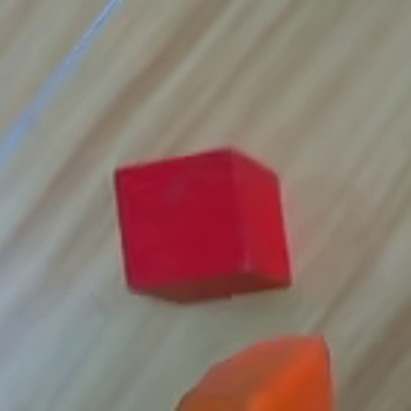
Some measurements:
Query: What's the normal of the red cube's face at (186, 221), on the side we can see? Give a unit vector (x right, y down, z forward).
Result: (-0.40, -0.21, -0.89)
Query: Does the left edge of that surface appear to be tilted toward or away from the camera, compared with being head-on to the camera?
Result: away
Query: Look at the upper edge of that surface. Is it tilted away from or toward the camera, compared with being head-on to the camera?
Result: away
